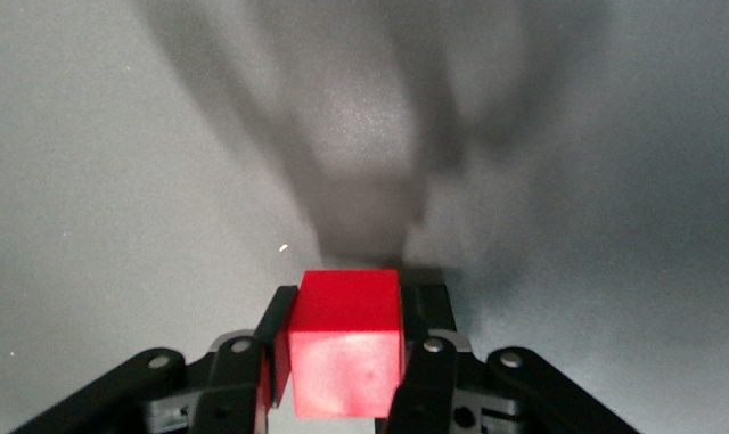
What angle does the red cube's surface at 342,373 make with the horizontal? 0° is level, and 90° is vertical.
20°

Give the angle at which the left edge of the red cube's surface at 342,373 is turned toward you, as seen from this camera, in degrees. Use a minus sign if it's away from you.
-3

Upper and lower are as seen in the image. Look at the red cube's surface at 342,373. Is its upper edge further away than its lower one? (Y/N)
N

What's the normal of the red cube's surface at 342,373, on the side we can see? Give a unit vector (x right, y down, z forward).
x=0.00, y=0.32, z=-0.95

